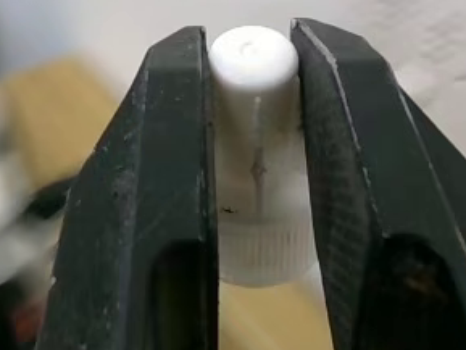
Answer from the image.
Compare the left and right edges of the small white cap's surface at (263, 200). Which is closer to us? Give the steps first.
Normal (right, down, forward): (0.11, 0.61, -0.79)
Result: the left edge
